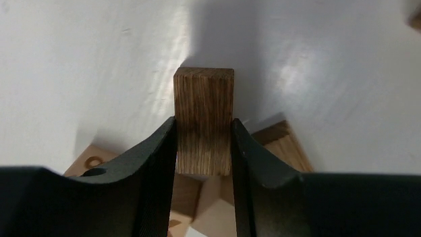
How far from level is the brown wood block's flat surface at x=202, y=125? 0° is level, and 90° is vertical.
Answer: 4°
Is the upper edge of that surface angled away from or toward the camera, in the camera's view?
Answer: toward
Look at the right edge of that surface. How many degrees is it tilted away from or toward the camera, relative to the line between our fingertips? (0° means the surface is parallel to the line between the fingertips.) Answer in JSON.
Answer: {"direction": "toward", "degrees": 4}
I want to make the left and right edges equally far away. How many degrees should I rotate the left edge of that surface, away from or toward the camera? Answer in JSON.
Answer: {"turn": "toward", "degrees": 8}
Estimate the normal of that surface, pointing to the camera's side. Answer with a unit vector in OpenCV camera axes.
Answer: [-0.09, 0.45, -0.89]
